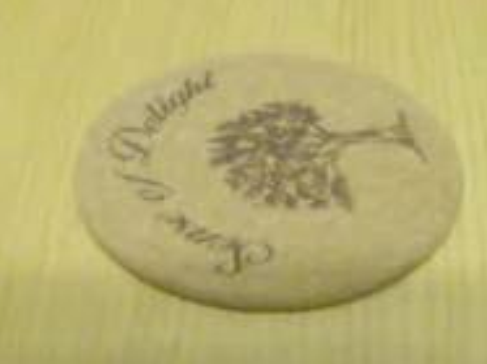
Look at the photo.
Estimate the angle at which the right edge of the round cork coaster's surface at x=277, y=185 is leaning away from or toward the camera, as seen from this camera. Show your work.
Normal (right, down, forward): [0.00, -0.67, -0.74]
Result: Away by 3°

